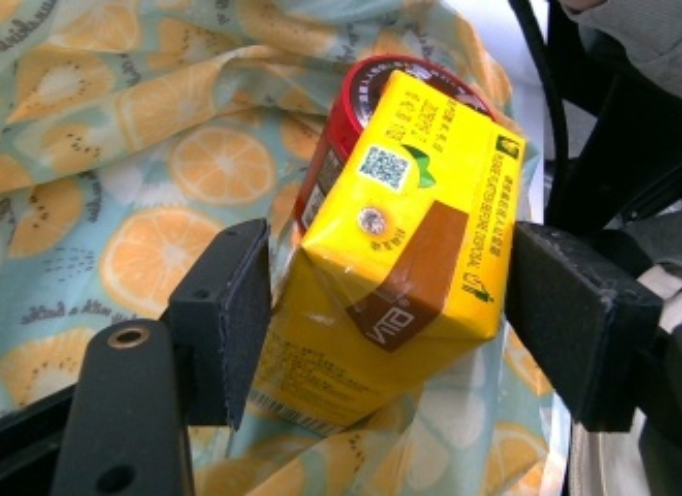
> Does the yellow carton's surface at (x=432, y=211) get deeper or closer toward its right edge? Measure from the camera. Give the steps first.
Normal (right, down, forward): [0.33, -0.48, -0.81]
Result: Deeper.
